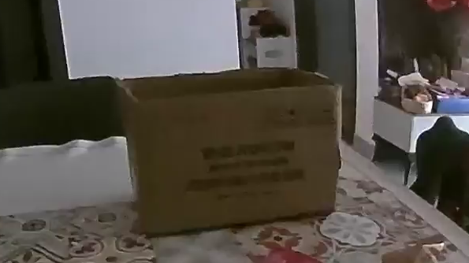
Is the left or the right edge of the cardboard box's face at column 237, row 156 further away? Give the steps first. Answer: Normal (right, down, forward): [0.27, 0.29, -0.92]
Result: The right edge.
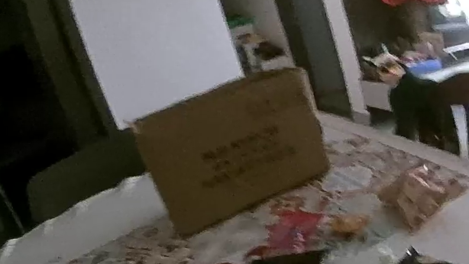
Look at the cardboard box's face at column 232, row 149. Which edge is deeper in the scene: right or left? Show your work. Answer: Normal (right, down, forward): [0.27, 0.19, -0.95]
Result: The right edge.
